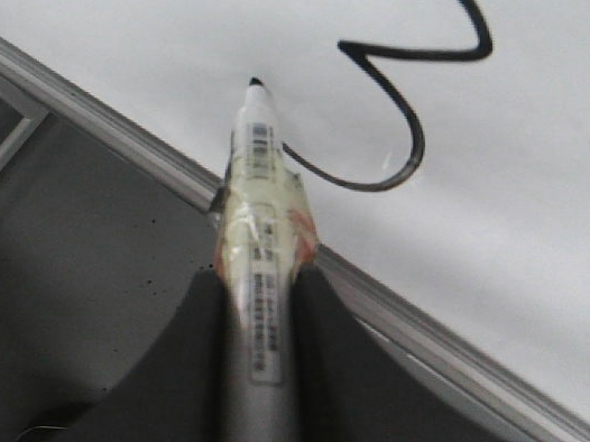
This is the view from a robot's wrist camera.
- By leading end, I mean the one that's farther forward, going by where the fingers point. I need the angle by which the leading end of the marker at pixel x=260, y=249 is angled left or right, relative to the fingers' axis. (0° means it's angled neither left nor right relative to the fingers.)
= right by 1 deg
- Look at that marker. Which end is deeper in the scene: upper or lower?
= the upper end
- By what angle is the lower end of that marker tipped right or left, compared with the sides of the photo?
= right by 1 deg
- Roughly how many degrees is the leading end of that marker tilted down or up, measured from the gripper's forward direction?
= up by 15 deg
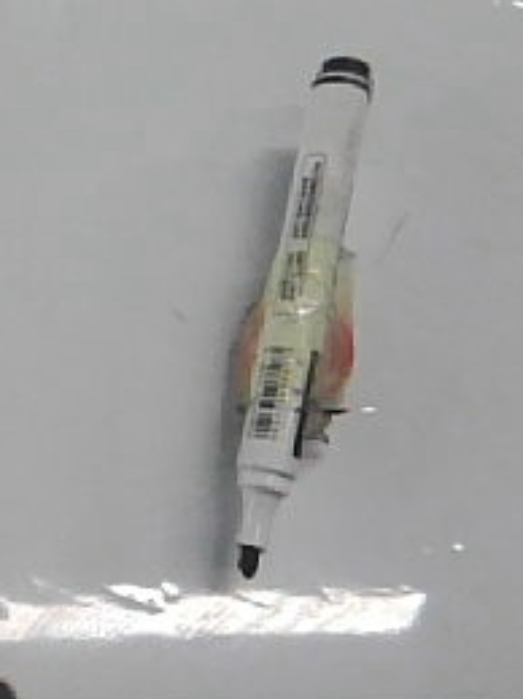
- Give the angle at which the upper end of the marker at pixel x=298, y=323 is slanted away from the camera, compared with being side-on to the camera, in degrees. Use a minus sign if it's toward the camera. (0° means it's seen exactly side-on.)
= 19
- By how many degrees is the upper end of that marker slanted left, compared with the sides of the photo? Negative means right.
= -11
